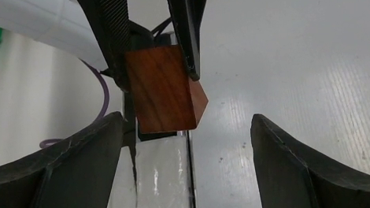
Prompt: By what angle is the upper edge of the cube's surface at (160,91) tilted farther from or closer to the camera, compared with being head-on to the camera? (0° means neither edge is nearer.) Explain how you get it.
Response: Normal (right, down, forward): (-0.14, 0.29, -0.95)
Result: 15° closer.

